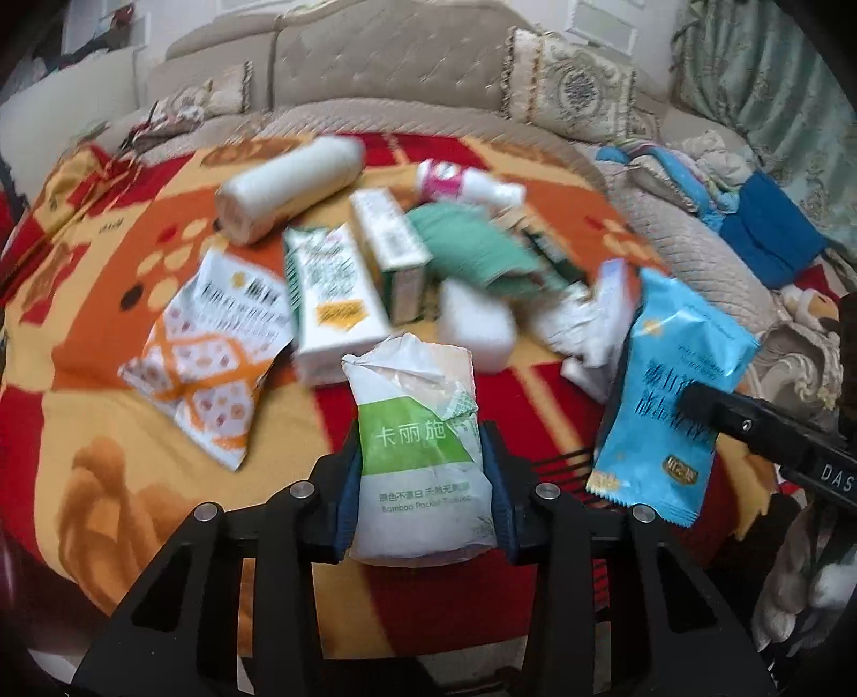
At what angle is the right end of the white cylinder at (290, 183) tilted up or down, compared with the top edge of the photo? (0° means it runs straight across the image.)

up by 29 deg

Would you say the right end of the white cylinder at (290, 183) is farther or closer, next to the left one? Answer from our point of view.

farther

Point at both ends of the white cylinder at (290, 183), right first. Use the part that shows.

(364, 148) and (219, 227)

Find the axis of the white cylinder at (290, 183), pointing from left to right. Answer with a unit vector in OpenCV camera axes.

[0.46, -0.67, 0.58]

